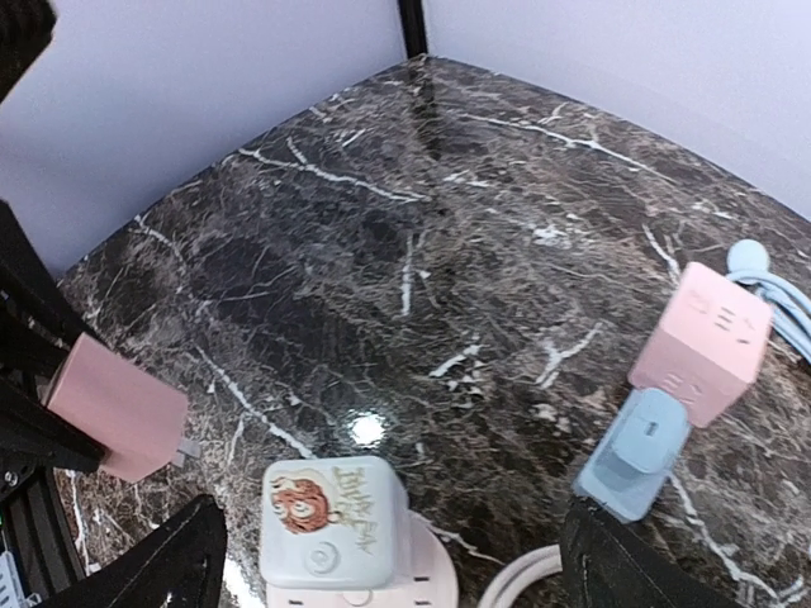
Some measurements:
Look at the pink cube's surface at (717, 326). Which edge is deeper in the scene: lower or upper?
The upper edge.
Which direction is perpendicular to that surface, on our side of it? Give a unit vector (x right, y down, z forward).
[-0.14, -0.57, -0.81]
